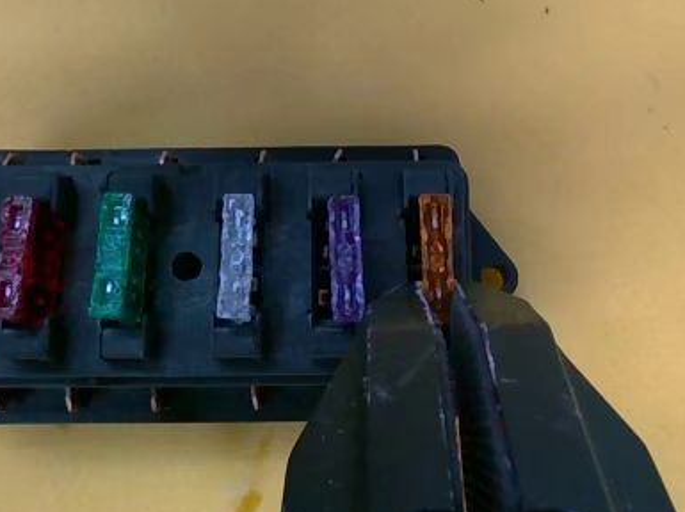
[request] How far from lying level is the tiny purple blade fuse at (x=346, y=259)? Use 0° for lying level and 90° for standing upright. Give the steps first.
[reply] Ends: upper (x=343, y=196); lower (x=349, y=322)
Axis, lower to upper (right, down, forward): [-0.04, -0.96, 0.29]
Up: [-0.07, -0.18, -0.98]
Result: 6°
